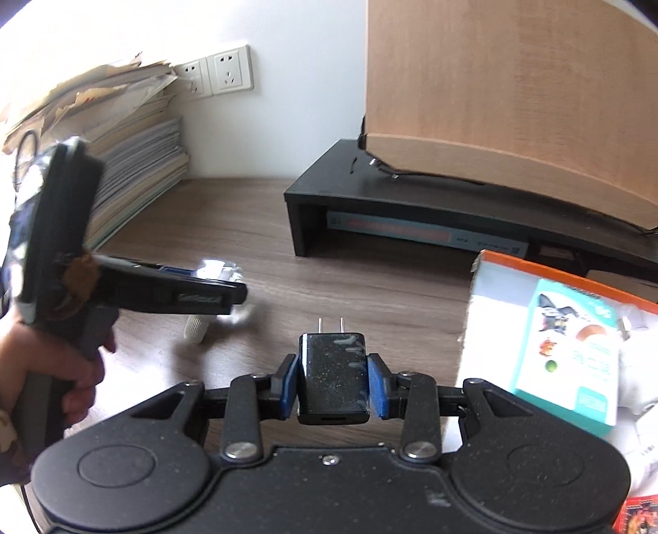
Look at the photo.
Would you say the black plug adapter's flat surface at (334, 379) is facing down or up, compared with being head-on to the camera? Up
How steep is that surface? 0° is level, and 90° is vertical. 9 degrees
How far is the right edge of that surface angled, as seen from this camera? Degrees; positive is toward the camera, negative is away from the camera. -1
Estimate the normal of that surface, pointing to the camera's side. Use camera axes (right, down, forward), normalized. (0.00, -0.69, -0.73)
